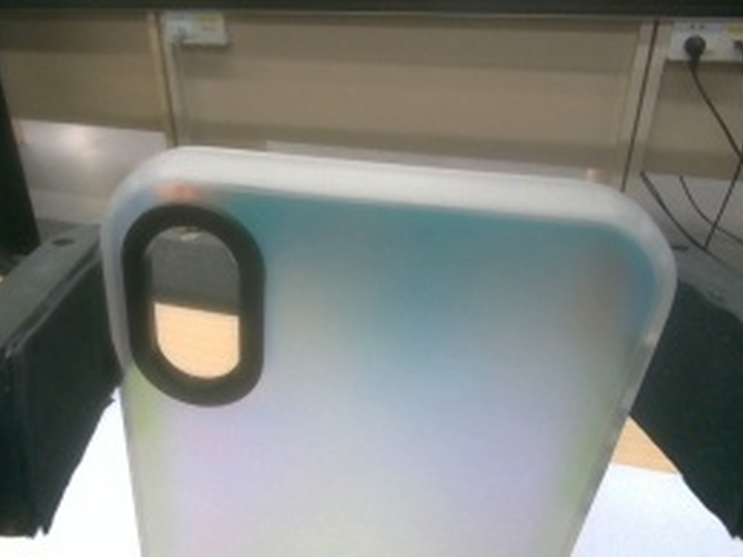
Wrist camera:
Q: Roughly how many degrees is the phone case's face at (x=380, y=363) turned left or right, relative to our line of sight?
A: right by 1°
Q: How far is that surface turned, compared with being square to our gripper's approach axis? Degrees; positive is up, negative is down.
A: -7
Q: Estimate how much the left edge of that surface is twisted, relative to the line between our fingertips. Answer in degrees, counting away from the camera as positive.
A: 6
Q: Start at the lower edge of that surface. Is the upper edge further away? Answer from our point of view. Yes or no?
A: no
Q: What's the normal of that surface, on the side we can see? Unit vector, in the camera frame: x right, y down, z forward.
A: [0.00, 0.51, -0.86]
